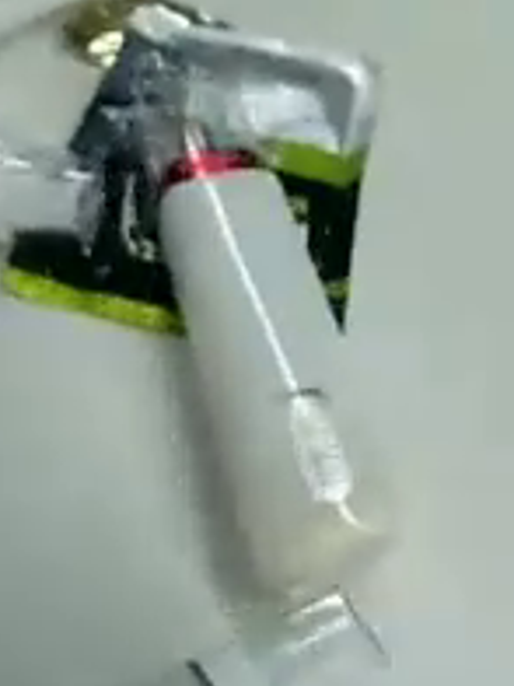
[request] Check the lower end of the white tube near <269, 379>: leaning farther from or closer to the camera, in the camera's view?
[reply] Closer
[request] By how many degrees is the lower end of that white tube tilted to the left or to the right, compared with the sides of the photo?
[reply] 13° right
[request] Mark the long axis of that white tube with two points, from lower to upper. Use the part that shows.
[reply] <319, 592> and <218, 164>
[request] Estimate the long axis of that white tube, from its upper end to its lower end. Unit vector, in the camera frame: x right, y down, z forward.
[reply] [0.20, 0.87, -0.44]
